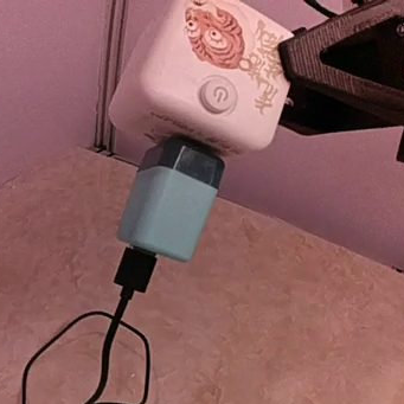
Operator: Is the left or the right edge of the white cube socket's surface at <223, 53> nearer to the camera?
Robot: the left edge
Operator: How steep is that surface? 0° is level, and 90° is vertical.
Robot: 60°
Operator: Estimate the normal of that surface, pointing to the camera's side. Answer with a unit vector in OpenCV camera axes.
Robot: x=0.37, y=0.02, z=-0.93
